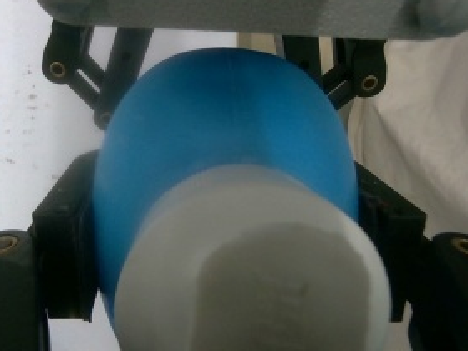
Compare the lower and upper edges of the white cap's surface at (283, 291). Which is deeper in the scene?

lower

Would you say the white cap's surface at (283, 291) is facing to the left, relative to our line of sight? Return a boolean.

false

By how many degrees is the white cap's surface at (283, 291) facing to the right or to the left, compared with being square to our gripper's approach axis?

right by 1°

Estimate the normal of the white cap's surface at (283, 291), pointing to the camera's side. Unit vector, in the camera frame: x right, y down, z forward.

[0.18, 0.14, -0.97]

